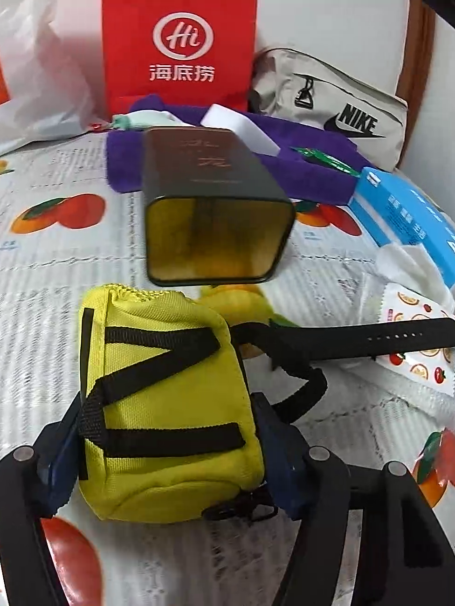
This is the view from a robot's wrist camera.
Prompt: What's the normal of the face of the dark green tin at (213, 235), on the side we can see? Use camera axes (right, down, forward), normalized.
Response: x=0.21, y=0.79, z=-0.58

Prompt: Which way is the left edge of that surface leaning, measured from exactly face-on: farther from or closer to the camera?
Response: Closer to the camera.

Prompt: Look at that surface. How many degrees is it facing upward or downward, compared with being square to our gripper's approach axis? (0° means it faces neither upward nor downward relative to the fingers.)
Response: Downward by 41°.

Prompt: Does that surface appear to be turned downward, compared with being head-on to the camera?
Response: Yes.

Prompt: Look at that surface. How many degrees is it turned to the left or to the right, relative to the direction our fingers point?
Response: To the right by 7°.

